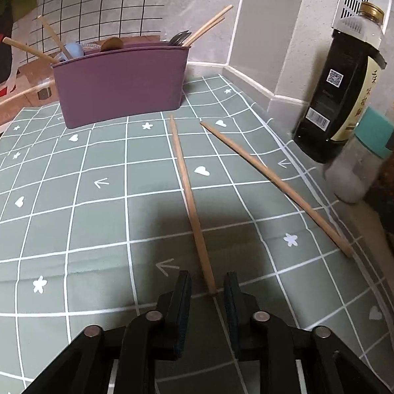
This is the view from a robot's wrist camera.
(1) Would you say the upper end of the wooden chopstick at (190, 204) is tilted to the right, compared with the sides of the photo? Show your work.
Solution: Ends: upper (170, 115); lower (212, 294)
Result: no
